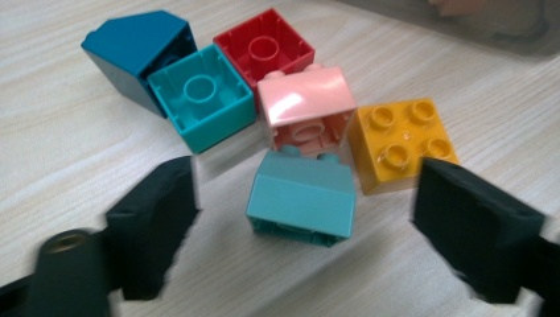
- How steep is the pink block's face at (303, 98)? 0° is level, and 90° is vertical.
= 1 degree
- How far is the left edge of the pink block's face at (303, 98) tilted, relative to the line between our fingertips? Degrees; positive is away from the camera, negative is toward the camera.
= 0
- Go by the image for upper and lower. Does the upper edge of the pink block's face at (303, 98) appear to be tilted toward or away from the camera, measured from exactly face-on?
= away
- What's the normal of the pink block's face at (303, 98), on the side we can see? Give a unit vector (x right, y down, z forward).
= [0.01, -0.36, -0.93]
